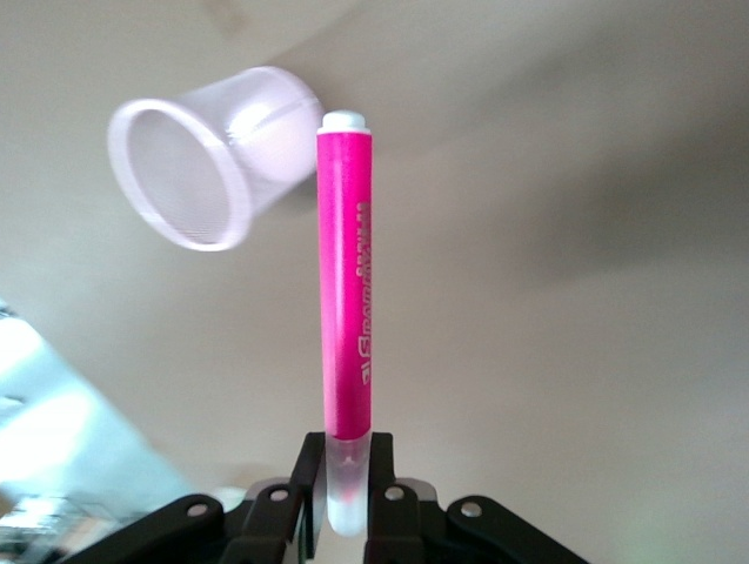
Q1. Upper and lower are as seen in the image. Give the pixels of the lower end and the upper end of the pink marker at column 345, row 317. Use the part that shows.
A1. column 348, row 535 and column 343, row 111

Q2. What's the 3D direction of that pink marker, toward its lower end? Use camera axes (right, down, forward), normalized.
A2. [-0.01, 0.96, 0.29]

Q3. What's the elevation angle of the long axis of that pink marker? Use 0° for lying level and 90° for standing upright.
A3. 19°

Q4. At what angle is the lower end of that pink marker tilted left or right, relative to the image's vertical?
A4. right by 1°

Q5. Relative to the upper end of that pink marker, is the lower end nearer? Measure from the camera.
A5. no

